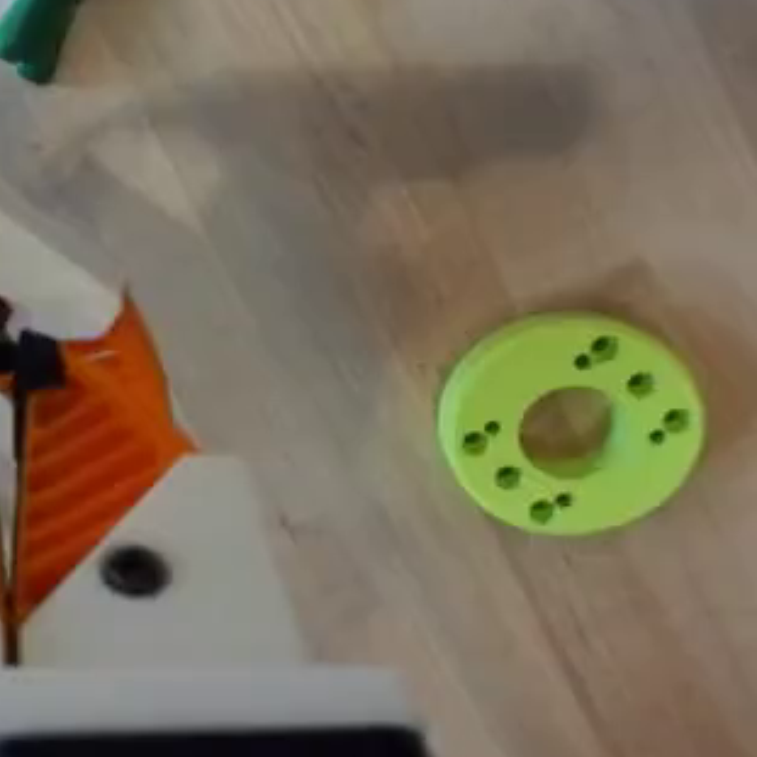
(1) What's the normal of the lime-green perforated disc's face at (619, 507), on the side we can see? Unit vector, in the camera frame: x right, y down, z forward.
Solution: (0.16, 0.19, -0.97)
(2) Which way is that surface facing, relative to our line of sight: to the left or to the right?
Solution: Right.
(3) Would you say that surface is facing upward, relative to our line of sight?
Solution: No.
